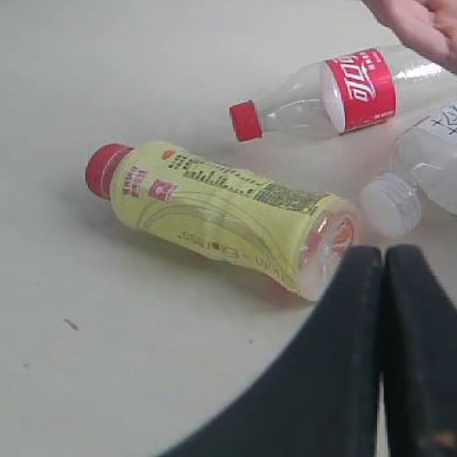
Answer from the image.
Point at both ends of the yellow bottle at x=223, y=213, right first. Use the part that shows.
x=347, y=262 and x=89, y=162

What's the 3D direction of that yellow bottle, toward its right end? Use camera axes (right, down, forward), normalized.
x=0.75, y=0.32, z=-0.58

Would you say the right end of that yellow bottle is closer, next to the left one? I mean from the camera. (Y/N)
Y

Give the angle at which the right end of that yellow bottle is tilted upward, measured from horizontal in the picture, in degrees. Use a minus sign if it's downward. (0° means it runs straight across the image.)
-21

